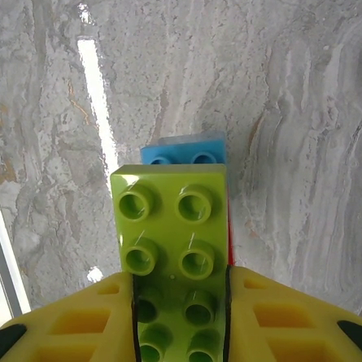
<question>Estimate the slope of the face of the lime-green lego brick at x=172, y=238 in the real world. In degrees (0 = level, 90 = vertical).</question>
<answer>2°</answer>
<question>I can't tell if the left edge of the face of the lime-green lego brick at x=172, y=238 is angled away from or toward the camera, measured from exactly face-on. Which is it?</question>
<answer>away from the camera</answer>
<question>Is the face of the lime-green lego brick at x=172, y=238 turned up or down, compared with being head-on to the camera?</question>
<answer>down</answer>
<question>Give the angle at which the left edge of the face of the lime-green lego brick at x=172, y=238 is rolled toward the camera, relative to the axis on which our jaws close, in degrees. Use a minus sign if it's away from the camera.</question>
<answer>-8</answer>
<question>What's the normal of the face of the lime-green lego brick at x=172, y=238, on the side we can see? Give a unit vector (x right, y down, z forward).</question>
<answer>[-0.13, 0.27, -0.95]</answer>
